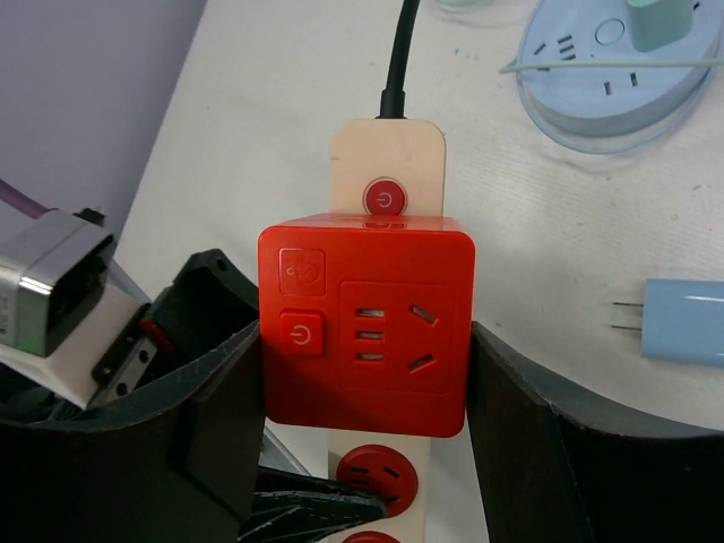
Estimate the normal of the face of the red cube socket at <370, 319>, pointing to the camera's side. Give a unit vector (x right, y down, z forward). x=-0.15, y=0.21, z=-0.97
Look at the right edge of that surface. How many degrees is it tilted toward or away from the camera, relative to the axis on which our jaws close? 7 degrees toward the camera
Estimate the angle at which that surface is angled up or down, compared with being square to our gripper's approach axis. 37 degrees up
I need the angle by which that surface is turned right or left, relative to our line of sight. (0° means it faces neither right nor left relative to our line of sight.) 8 degrees left
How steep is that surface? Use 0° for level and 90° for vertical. 32 degrees
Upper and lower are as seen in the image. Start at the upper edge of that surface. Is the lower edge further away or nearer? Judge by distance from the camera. further away
